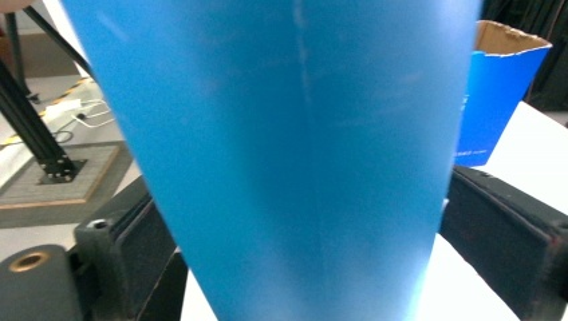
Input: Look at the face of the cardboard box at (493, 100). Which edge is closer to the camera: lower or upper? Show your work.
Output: Normal (right, down, forward): x=0.09, y=0.64, z=-0.76
Result: Upper.
